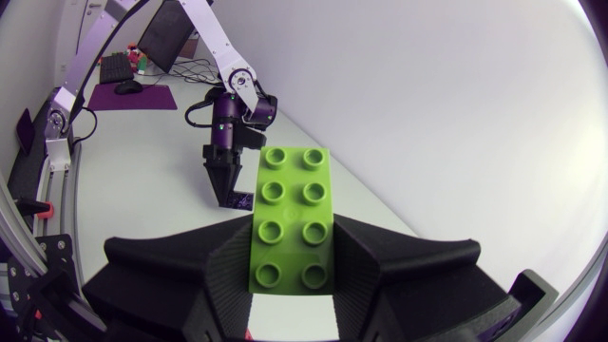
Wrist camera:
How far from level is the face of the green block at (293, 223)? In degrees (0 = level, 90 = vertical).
39 degrees.
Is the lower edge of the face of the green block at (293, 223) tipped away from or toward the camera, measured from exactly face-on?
Toward the camera.
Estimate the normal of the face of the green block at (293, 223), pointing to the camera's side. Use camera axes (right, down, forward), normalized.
x=0.03, y=-0.41, z=-0.91
